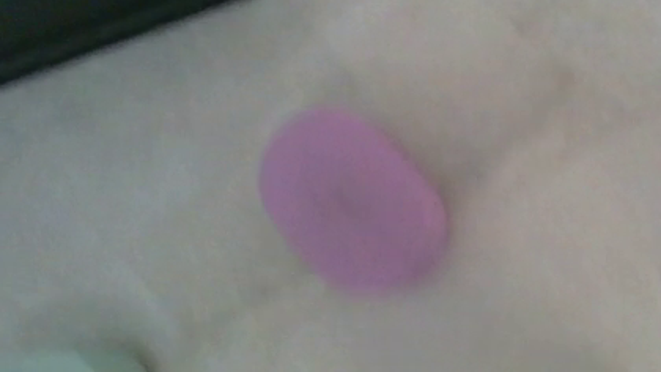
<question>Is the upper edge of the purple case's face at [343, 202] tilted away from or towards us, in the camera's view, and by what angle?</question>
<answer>7 degrees away from us</answer>
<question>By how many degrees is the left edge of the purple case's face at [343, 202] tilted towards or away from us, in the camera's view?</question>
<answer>28 degrees away from us</answer>
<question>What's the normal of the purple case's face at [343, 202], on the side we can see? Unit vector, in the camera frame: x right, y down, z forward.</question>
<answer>x=-0.48, y=-0.13, z=-0.87</answer>
